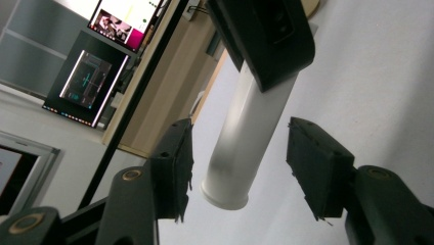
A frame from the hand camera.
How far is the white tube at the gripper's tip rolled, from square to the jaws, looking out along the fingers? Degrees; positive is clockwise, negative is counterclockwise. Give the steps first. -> Ends: upper (271, 66); lower (218, 206)
Axis, lower to upper (right, down, forward): [0.31, -0.92, -0.26]
Fingers: [0.00, -0.30, 0.95]
Result: 18
